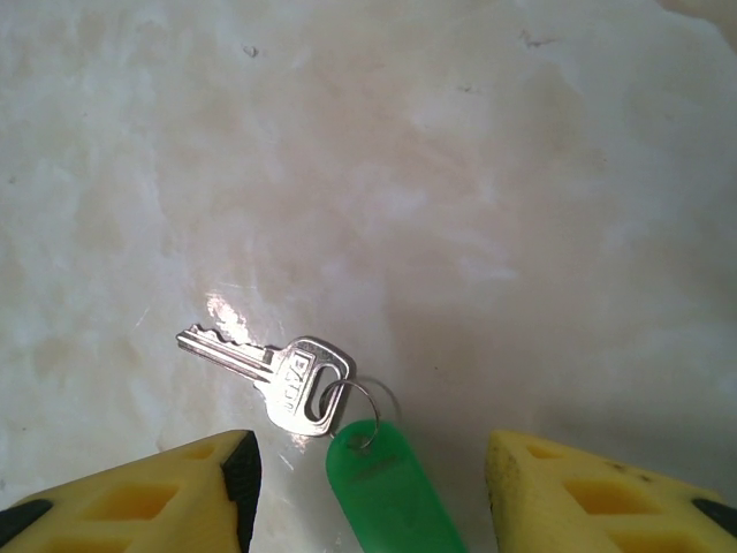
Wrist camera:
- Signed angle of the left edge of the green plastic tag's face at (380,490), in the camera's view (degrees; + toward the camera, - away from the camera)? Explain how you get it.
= Normal (right, down, forward): [-0.16, -0.36, -0.92]
Result: -8
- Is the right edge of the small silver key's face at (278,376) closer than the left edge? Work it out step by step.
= Normal (right, down, forward): [-0.23, -0.14, -0.96]
Result: yes
